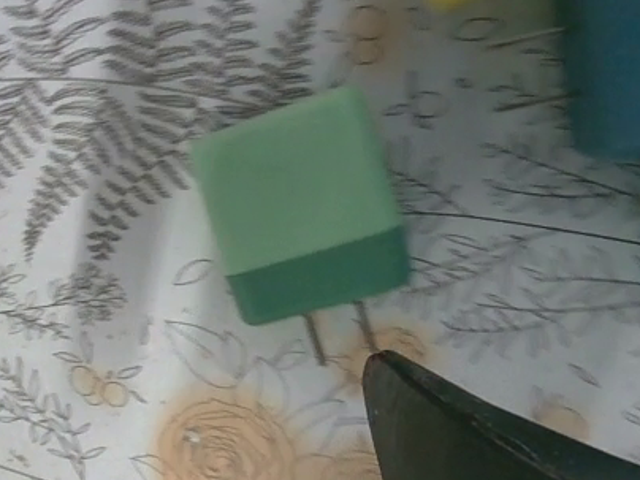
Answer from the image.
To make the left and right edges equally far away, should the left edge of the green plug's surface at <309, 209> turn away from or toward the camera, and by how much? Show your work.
Normal (right, down, forward): x=-0.11, y=0.17, z=-0.98
Result: Turn it toward the camera by 7°

